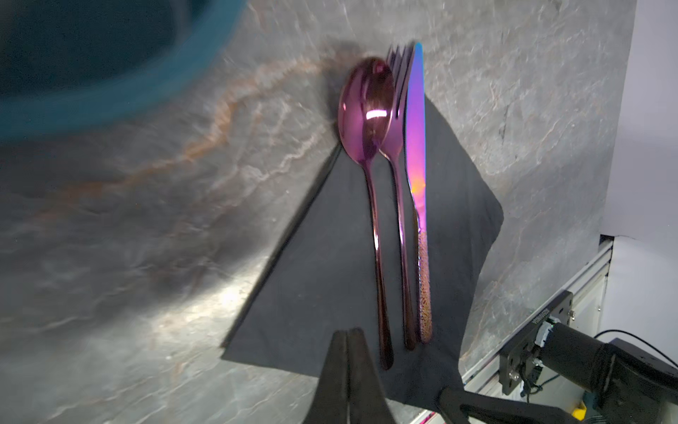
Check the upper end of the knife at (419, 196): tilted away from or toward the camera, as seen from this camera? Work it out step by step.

Ends: upper (411, 44); lower (427, 343)
Axis, lower to upper (right, down, forward): x=-0.14, y=-0.96, z=-0.26
Result: toward the camera

